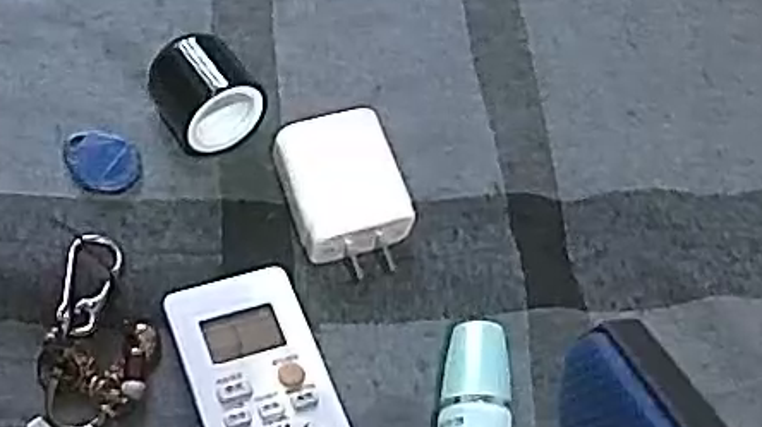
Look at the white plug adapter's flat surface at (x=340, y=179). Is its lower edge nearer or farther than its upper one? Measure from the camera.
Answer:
nearer
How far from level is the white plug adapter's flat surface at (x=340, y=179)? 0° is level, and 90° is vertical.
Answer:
3°
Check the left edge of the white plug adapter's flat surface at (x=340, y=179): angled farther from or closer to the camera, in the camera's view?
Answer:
closer
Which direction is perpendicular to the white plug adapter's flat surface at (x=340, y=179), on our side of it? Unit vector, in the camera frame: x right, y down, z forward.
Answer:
[0.17, -0.44, -0.88]
